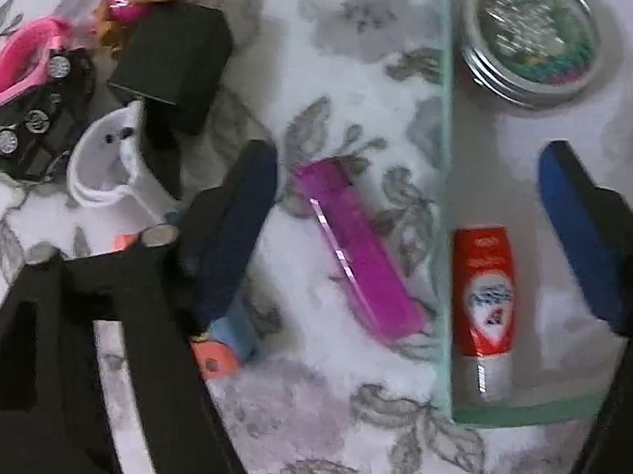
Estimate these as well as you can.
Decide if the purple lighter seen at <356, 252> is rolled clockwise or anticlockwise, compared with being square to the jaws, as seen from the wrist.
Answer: Anticlockwise.
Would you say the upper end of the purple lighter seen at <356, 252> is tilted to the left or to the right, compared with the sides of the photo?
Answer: To the left.
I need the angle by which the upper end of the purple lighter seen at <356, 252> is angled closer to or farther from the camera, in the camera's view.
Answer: 0 degrees.
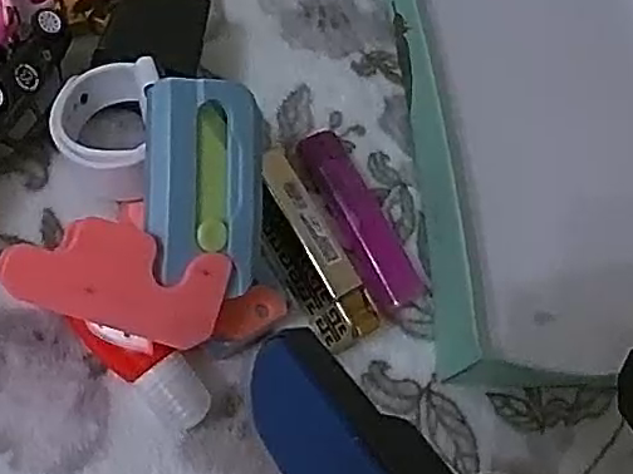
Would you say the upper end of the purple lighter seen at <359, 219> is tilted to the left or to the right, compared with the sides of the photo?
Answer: To the left.
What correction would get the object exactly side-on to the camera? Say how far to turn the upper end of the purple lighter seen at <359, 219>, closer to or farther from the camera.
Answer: Turn it 10 degrees closer to the camera.
